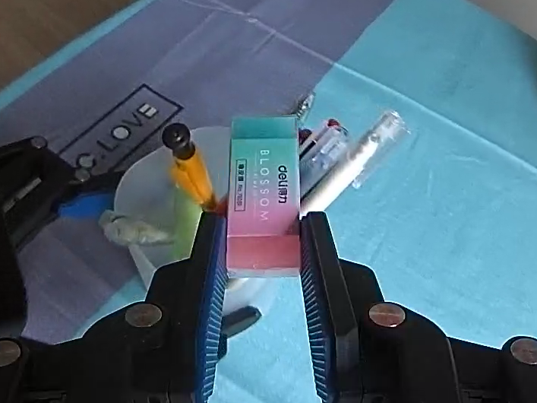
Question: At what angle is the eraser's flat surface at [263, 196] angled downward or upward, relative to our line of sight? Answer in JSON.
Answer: {"direction": "up", "degrees": 32}

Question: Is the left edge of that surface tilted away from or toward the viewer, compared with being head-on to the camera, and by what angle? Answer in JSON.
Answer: {"direction": "away", "degrees": 3}

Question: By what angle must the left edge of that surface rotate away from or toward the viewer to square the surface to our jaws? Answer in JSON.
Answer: {"turn": "toward", "degrees": 3}

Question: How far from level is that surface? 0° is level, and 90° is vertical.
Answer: 8°.

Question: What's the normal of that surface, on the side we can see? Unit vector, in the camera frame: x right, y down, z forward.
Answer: (-0.04, -0.52, -0.85)

